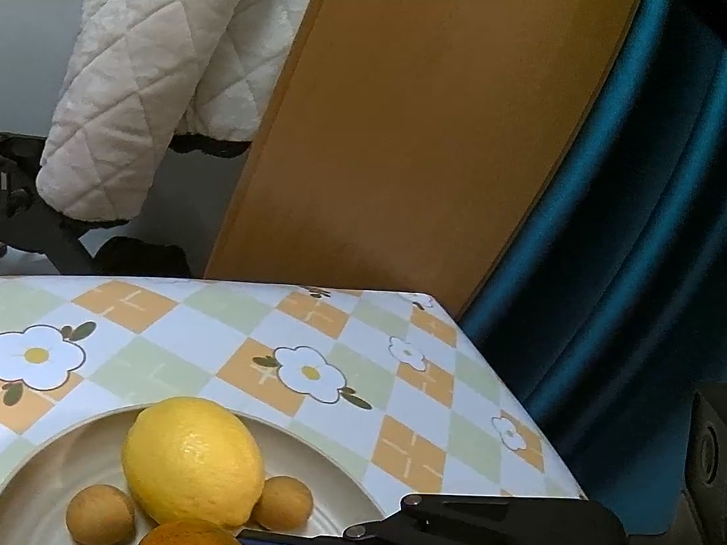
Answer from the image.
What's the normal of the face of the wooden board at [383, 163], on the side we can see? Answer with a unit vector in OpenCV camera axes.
x=0.12, y=0.47, z=-0.87
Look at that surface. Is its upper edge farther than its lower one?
no
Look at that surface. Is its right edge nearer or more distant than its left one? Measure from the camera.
more distant
